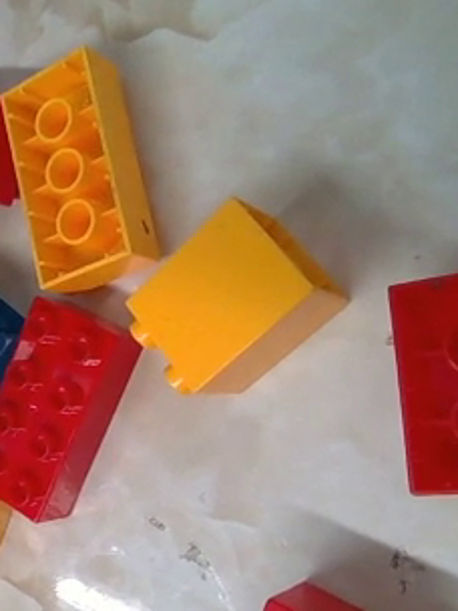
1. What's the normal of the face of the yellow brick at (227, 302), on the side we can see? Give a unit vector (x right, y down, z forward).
[-0.36, -0.10, -0.93]
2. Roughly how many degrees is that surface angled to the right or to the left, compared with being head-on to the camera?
22° left.
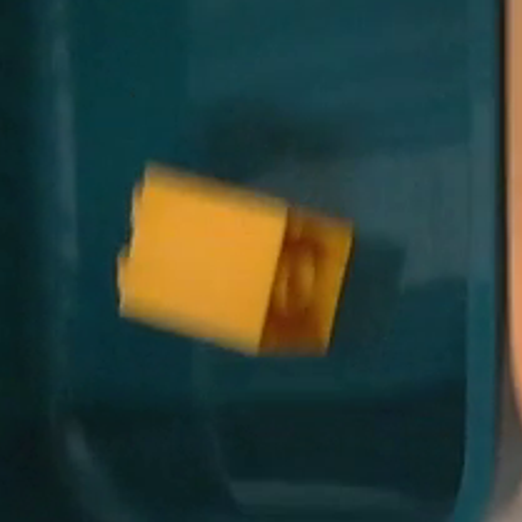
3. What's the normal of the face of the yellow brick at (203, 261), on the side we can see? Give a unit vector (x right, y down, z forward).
[-0.52, -0.07, -0.85]
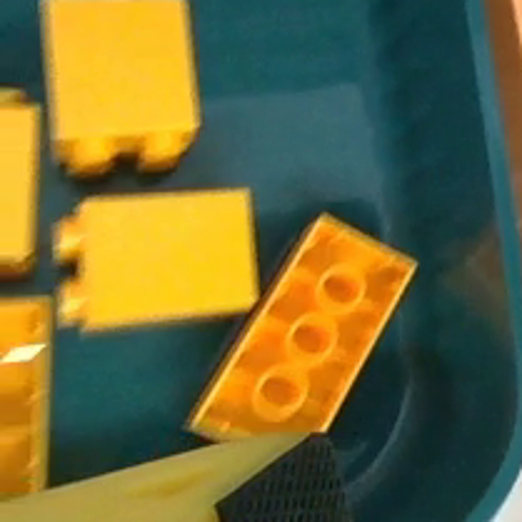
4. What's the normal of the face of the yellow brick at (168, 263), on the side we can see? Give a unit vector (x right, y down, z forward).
[0.14, -0.10, -0.98]
